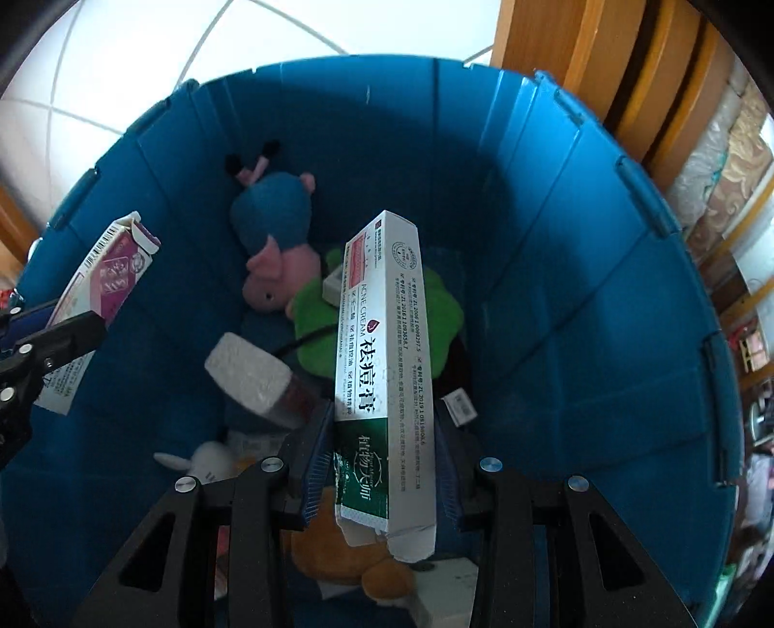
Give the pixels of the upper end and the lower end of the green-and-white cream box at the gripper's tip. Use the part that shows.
(377,211) and (388,564)

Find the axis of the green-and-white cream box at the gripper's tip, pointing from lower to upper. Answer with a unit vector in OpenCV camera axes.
[-0.04, -0.85, 0.53]

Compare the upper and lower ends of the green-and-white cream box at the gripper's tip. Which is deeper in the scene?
the upper end

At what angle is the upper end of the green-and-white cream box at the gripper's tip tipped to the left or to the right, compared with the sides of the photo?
2 deg to the left

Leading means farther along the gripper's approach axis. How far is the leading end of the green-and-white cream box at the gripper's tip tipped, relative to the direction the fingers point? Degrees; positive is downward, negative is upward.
-45

